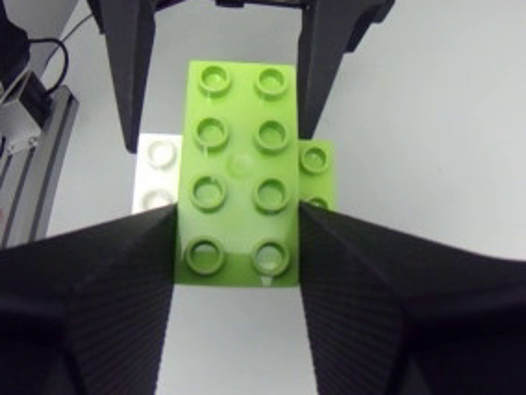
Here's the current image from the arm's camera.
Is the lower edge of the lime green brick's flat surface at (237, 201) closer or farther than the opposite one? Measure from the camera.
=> closer
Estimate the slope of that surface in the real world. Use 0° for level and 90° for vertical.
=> 30 deg
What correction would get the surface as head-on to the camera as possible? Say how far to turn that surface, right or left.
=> turn it 2 deg left
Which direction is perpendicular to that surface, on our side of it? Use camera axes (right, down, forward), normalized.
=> x=0.10, y=-0.23, z=-0.97
